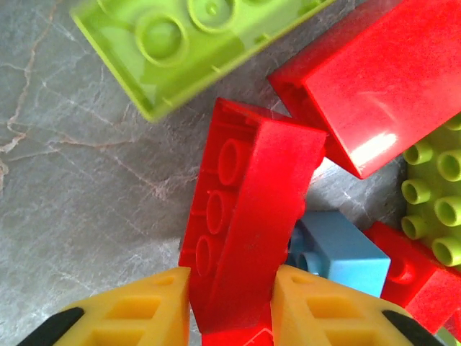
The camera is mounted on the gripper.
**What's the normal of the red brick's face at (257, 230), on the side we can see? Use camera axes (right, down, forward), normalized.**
[0.23, 0.33, -0.92]

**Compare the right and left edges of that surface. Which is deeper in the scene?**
right

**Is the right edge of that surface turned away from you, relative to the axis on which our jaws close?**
yes

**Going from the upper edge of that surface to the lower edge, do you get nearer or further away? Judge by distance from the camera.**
further away

